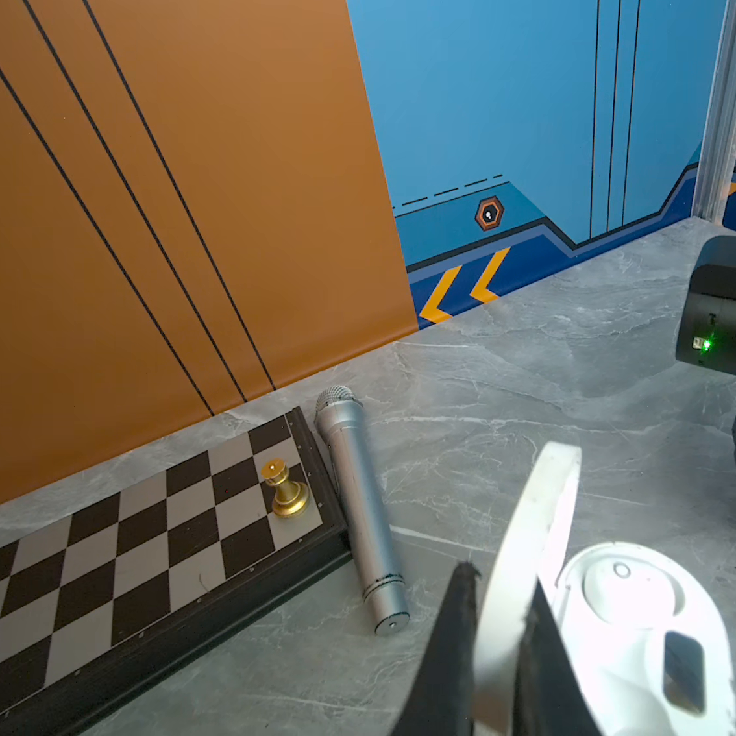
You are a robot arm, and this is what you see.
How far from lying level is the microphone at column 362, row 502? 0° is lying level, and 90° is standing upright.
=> 4°.
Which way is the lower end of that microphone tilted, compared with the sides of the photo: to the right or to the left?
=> Right.
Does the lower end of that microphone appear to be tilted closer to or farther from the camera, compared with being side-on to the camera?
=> Closer.
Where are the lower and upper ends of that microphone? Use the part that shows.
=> column 394, row 632 and column 333, row 386
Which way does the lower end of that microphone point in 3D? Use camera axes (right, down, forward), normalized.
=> [0.22, 0.61, -0.76]
